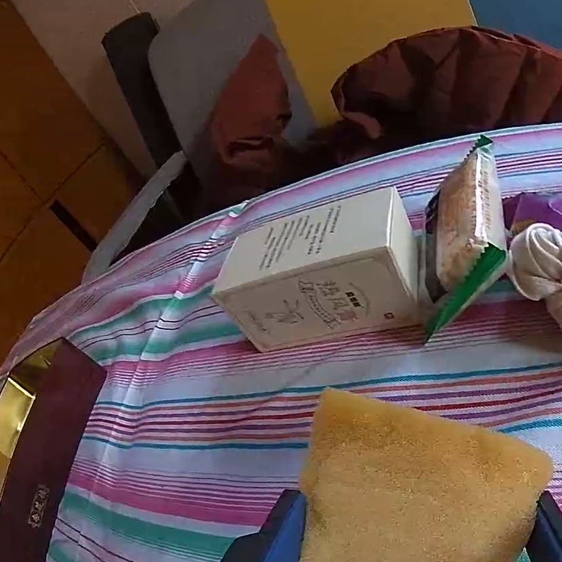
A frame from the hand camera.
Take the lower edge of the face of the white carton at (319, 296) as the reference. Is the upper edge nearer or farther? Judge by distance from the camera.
nearer
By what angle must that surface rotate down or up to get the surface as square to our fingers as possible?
turn it up by 44°
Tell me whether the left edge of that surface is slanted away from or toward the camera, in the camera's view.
away
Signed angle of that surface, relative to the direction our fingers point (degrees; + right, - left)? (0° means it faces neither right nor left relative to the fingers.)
-2
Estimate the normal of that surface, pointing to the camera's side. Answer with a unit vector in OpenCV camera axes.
(-0.23, 0.70, -0.68)
